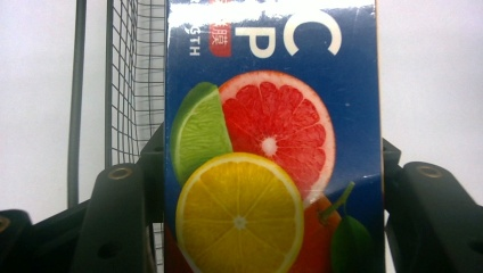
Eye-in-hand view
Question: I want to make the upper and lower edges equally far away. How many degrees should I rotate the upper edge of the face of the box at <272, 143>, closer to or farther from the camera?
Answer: turn it 5 degrees closer to the camera

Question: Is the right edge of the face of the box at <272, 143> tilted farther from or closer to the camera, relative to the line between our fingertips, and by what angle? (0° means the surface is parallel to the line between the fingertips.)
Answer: 0 degrees

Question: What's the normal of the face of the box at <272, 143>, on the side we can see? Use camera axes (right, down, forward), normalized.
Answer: (-0.01, -0.12, -0.99)

